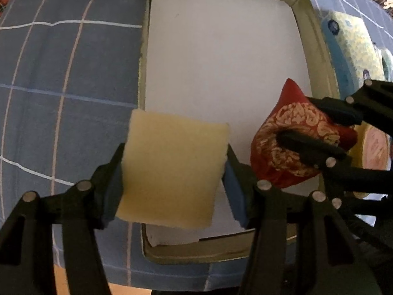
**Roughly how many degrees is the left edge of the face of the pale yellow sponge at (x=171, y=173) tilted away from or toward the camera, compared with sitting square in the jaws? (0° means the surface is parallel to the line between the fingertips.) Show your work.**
Normal (right, down, forward): x=0.17, y=0.01, z=-0.98
Line between the fingertips: x=0.99, y=-0.01, z=0.13
Result: toward by 3°

